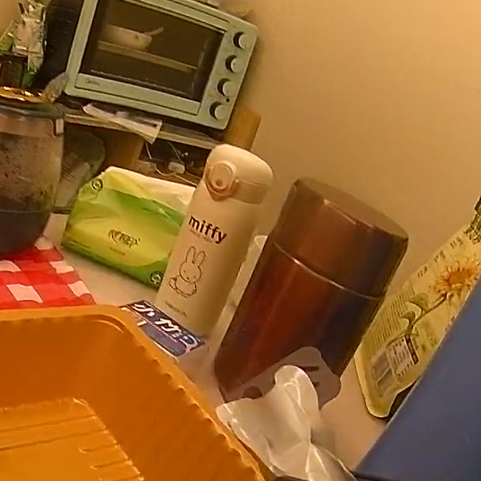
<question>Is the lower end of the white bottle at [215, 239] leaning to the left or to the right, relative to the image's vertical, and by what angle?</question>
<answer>left by 21°</answer>
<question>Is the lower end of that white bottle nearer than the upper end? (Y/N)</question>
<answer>N</answer>
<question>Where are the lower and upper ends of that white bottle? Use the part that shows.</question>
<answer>[179, 327] and [248, 151]</answer>
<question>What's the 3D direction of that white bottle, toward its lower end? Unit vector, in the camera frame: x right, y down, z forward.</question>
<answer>(-0.38, 0.88, 0.28)</answer>
